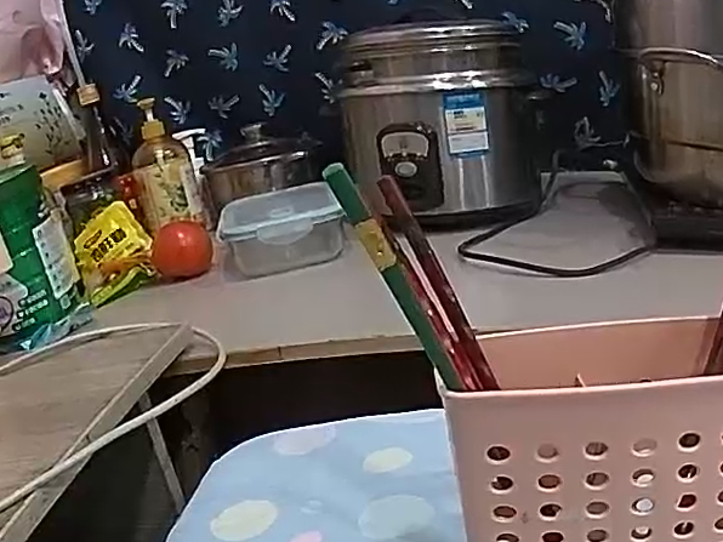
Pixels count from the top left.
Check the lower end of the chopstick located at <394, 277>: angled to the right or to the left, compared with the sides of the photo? right
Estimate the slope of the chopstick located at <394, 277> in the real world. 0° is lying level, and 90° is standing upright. 71°
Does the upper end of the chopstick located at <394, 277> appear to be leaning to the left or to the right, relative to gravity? left
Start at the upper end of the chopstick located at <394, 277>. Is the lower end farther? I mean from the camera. yes
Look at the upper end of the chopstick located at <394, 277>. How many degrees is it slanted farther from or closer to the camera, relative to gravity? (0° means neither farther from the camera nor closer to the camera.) closer by 10°
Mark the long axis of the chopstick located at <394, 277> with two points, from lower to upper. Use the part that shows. <457, 392> and <329, 165>
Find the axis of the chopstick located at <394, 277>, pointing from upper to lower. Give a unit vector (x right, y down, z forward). x=0.46, y=0.79, z=0.41
